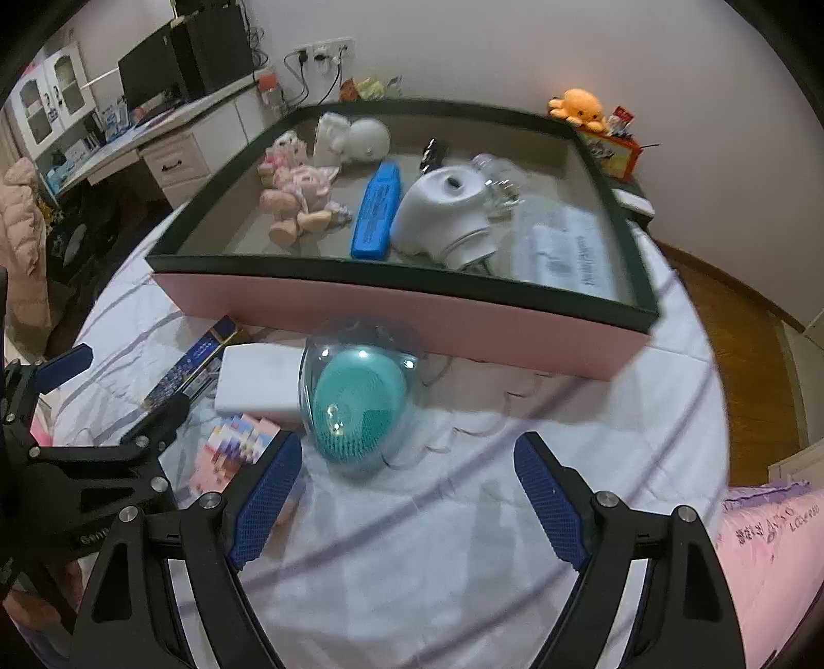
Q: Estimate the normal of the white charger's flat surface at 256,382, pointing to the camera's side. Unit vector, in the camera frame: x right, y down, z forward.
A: x=-0.05, y=-0.51, z=-0.86
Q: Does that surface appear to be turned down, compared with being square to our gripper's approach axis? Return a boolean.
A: false
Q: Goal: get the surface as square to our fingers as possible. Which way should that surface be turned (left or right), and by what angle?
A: turn it 6° right
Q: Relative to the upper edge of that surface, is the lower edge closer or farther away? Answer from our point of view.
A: closer
